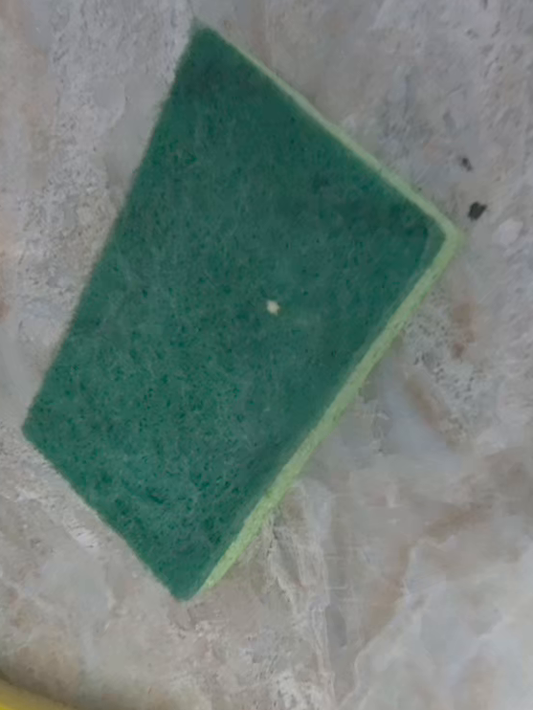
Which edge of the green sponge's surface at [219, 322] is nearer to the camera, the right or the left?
The right edge.
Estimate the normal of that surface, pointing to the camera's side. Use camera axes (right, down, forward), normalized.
x=-0.46, y=0.14, z=-0.88
